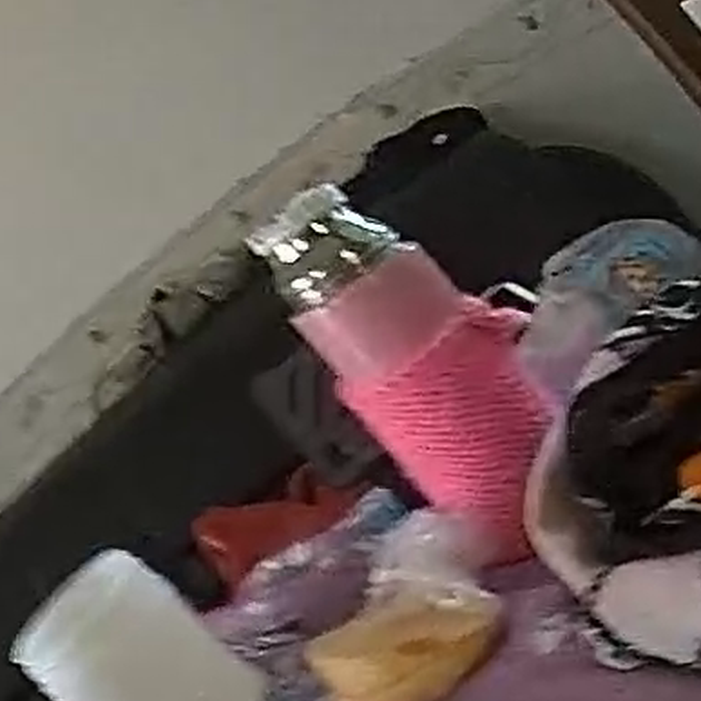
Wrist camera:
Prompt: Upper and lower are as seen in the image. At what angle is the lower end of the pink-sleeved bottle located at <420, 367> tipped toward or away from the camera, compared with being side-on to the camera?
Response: 2° toward.

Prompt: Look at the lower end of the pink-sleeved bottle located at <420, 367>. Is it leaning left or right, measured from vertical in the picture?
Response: Right.

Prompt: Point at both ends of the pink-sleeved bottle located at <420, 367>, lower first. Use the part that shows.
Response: <532, 548> and <294, 197>

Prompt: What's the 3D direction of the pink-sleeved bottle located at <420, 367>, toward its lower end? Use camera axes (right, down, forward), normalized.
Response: (0.53, 0.85, -0.08)

